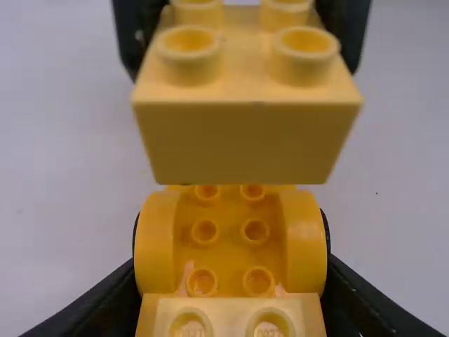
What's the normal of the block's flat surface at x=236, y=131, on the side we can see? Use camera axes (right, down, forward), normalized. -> [-0.01, 0.76, -0.66]
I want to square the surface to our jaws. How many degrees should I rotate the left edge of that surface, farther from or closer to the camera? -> 0°.
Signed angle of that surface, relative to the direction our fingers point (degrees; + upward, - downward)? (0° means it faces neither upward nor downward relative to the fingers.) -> -23
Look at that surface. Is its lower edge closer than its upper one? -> Nope.
